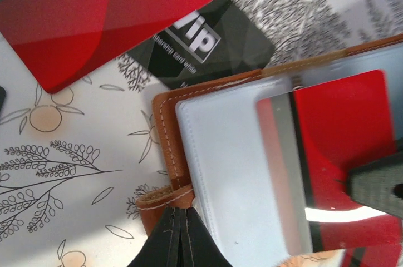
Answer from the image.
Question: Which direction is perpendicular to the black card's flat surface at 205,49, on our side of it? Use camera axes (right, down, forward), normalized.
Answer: [0.41, 0.08, -0.91]

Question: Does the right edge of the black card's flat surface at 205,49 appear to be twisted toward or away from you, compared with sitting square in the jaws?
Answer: away from me

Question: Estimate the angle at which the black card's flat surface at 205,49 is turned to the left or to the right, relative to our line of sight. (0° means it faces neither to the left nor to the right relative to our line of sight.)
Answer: 26 degrees to the right

